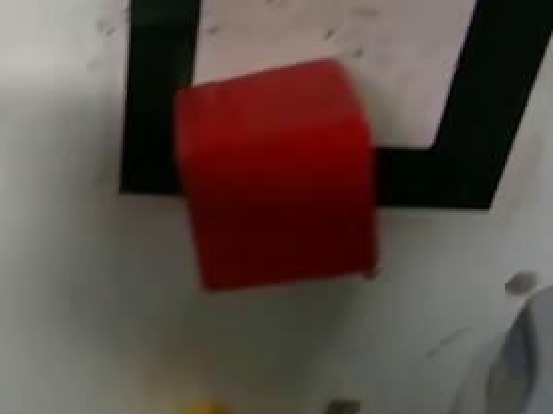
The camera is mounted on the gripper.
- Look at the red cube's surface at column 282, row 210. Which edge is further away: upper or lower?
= Lower.
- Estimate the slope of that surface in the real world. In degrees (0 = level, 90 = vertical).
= 3 deg.
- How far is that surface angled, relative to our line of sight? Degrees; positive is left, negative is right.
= -7
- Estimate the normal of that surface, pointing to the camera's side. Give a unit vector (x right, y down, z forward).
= (0.10, 0.47, -0.88)
